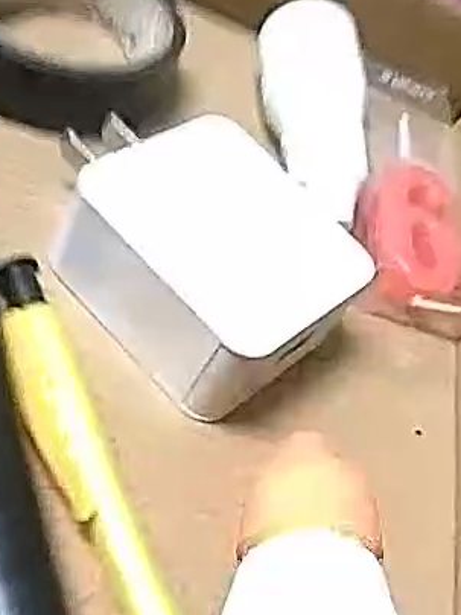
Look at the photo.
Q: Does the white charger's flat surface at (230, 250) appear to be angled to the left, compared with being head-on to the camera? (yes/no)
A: no
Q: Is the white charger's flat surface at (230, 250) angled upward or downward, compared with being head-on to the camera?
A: up
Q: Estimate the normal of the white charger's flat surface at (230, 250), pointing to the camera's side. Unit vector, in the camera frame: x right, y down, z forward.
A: (0.40, -0.56, -0.73)
